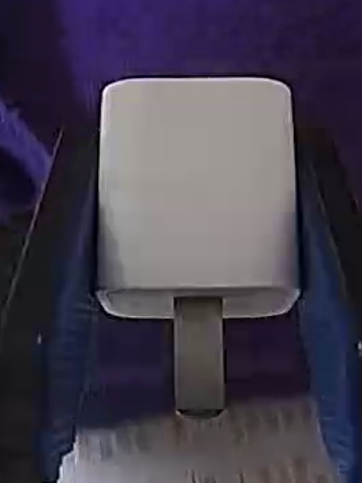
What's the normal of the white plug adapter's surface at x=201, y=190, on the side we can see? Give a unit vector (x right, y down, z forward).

(0.03, -0.13, -0.99)

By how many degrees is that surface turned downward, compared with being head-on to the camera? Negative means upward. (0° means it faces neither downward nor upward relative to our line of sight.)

-11

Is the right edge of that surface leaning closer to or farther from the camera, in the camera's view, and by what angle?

3° farther

